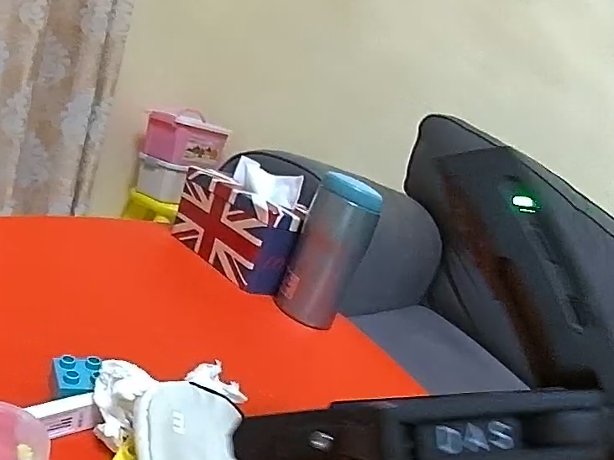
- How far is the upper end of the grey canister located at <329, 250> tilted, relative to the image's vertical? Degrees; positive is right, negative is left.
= 23
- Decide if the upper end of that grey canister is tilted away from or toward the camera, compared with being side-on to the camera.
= toward the camera
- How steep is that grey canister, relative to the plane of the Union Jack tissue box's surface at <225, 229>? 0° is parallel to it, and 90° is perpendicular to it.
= 1°
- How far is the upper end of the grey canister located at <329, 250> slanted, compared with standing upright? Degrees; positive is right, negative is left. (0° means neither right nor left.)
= 0
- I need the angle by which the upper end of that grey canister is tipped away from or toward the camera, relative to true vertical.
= 0°
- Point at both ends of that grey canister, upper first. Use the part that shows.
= <358, 179> and <299, 321>
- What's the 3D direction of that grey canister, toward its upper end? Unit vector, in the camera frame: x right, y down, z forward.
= x=0.38, y=-0.91, z=-0.17
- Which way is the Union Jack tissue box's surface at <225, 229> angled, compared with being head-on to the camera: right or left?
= left
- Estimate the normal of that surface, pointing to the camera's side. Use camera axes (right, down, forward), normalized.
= x=-0.67, y=-0.12, z=-0.73
